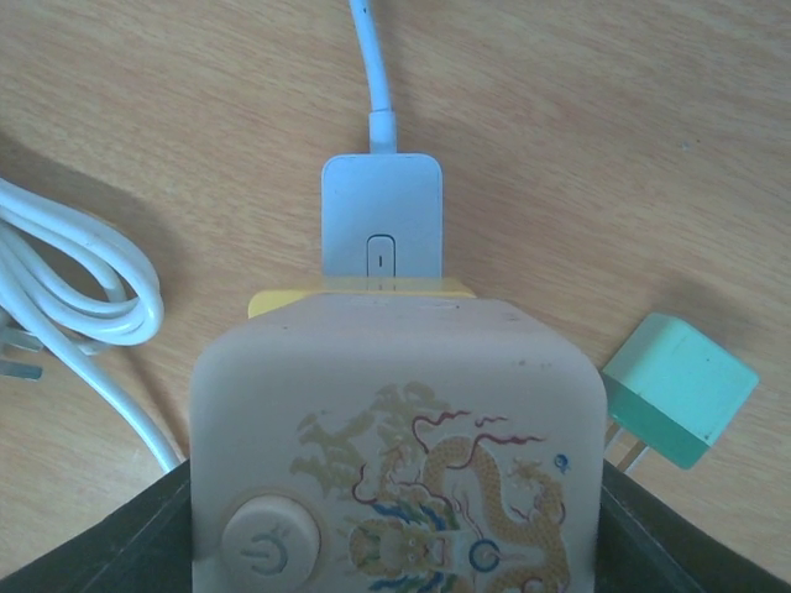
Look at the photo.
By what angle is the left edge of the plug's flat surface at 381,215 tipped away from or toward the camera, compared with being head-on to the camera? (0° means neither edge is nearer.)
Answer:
away by 4°
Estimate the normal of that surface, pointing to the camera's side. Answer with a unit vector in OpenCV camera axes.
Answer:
[-0.04, 0.11, -0.99]
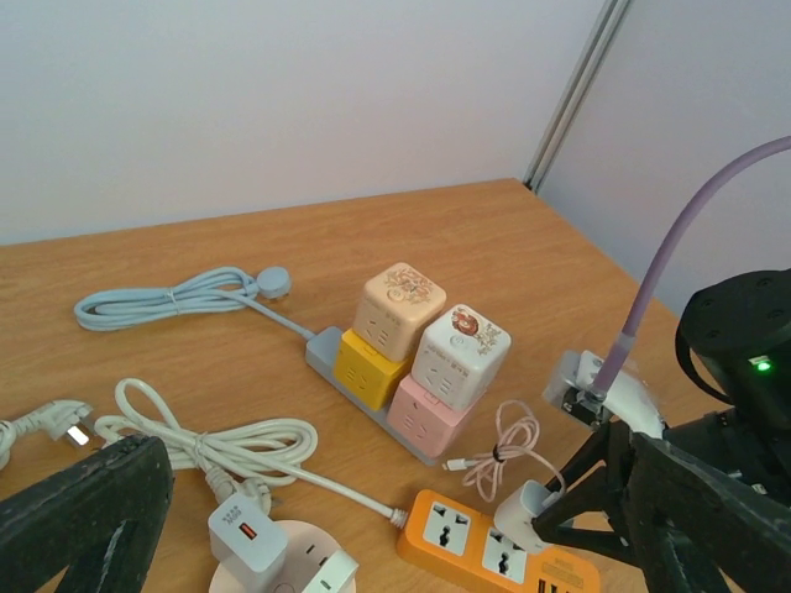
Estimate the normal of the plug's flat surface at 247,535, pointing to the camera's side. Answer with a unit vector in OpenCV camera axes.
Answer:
[0.22, -0.71, -0.67]
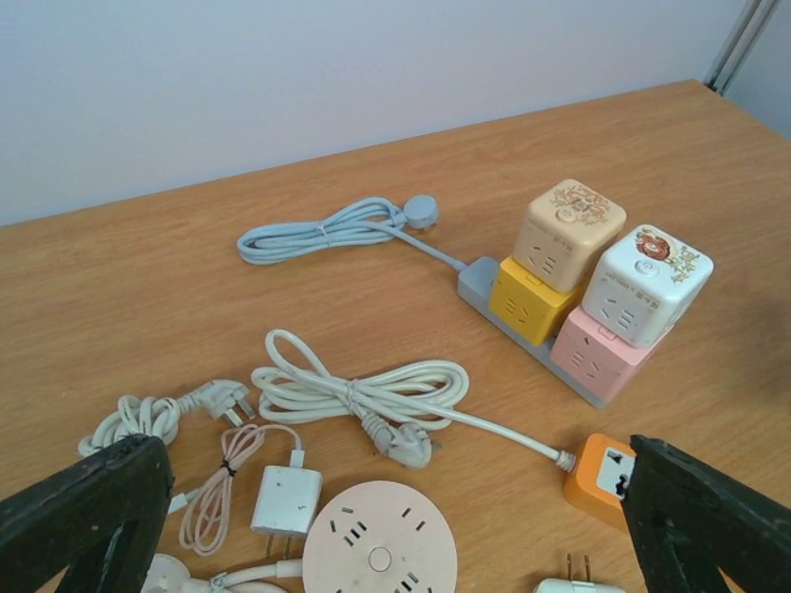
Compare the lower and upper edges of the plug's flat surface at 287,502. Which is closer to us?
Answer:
lower
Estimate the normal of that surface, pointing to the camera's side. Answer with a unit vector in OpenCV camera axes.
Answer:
[0.03, -0.61, -0.79]
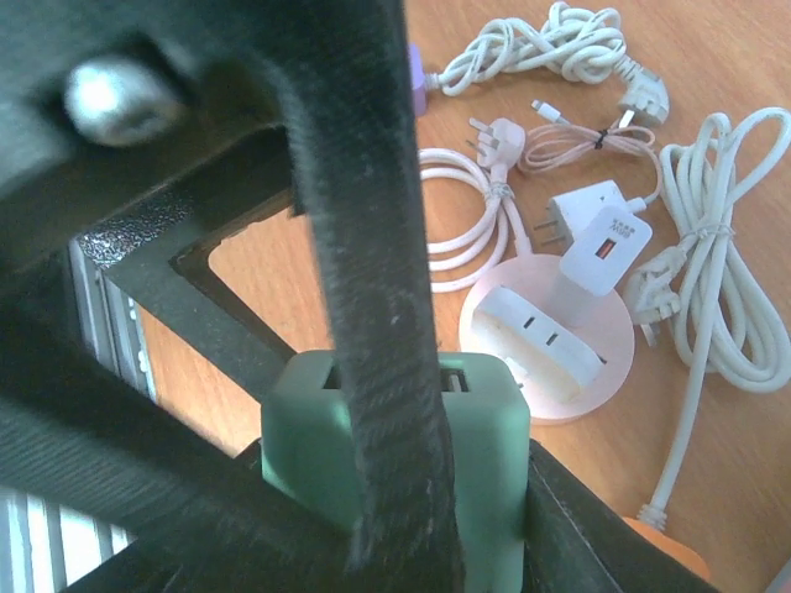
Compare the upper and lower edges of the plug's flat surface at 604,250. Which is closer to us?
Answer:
lower
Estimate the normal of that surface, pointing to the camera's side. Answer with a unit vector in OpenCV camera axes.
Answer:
[-0.11, -0.38, -0.92]
